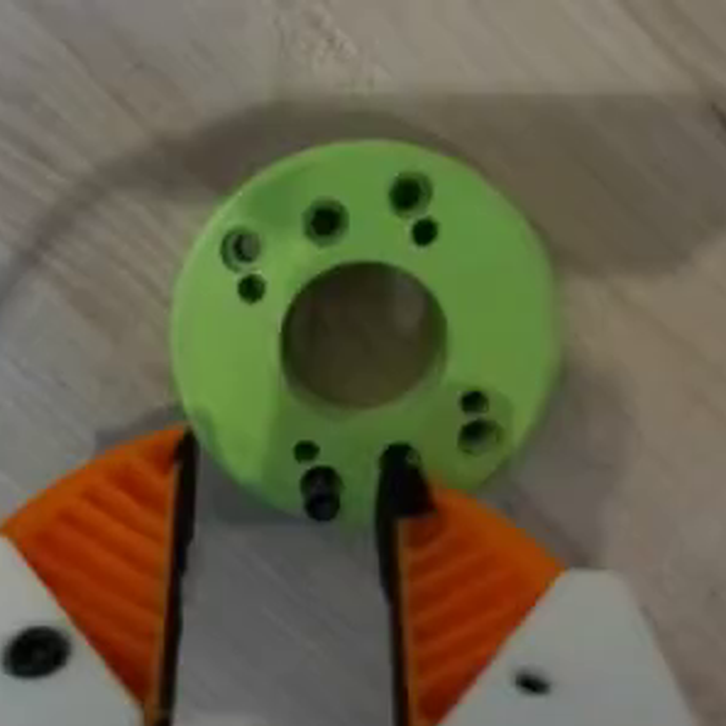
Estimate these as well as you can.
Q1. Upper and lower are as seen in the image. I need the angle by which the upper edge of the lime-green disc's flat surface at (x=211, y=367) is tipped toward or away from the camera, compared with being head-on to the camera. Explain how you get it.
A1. Normal (right, down, forward): x=0.05, y=0.18, z=-0.98
Result: toward by 11 deg

